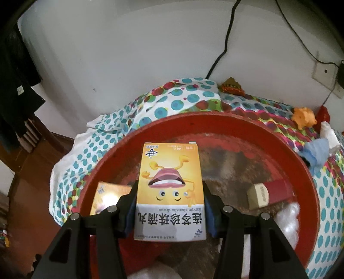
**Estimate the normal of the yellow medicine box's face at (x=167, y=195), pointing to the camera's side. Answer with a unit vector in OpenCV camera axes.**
[0.01, -0.65, -0.76]

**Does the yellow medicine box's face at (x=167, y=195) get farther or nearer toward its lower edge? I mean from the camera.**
nearer

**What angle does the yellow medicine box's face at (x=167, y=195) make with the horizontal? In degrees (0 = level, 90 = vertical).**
8°

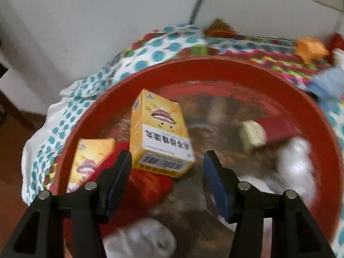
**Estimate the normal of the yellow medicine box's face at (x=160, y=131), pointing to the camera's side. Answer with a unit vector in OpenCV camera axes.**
[0.51, -0.62, -0.60]

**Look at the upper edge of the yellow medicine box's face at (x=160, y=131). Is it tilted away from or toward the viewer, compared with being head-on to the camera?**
away

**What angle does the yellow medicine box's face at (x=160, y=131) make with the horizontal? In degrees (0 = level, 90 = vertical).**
42°

